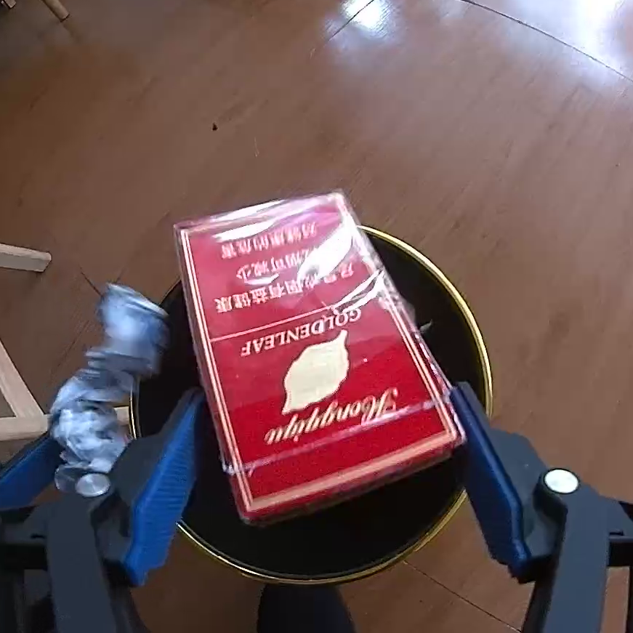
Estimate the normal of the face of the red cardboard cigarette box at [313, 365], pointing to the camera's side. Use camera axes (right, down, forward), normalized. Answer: x=-0.05, y=-0.48, z=-0.88
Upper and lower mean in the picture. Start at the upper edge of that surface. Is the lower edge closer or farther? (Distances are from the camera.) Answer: Closer
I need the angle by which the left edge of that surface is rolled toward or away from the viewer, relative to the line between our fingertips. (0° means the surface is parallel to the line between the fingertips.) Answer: 2° away from the viewer
